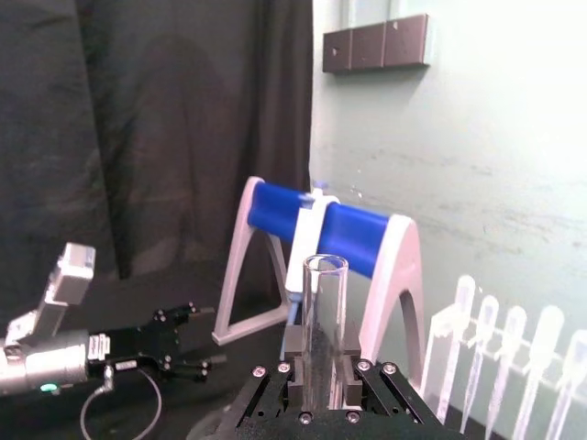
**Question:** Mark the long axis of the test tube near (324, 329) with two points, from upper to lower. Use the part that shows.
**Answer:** (326, 255) and (322, 412)

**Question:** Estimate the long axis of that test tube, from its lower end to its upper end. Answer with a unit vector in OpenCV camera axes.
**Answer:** [0.01, -0.98, -0.20]

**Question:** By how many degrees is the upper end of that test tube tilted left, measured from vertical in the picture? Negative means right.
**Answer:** -2

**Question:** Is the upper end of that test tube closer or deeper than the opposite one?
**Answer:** Closer

